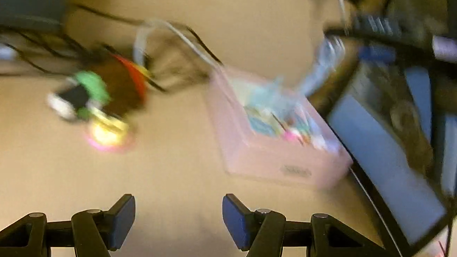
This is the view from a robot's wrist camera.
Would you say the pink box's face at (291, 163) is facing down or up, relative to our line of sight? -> down
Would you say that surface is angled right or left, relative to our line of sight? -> right
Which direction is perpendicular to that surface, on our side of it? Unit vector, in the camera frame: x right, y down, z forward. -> x=0.25, y=0.57, z=-0.78
